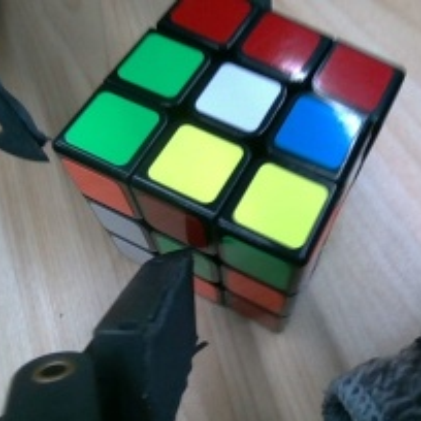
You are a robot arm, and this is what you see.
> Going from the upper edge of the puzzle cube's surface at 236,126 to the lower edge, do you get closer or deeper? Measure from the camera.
Closer.
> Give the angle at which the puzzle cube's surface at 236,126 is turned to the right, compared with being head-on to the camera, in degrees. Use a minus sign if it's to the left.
-1
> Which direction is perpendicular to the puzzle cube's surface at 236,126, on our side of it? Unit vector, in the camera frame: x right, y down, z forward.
(-0.07, -0.46, -0.89)
